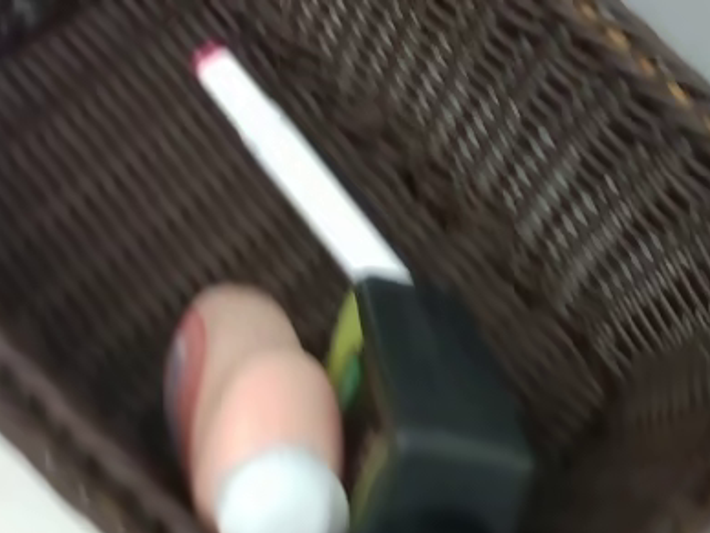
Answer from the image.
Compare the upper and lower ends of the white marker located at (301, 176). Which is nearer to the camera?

lower

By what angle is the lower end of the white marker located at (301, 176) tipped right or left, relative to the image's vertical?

38 deg right

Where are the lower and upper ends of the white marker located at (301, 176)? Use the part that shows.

(394, 293) and (201, 49)

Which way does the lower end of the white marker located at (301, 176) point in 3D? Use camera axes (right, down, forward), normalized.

x=0.54, y=0.69, z=-0.48

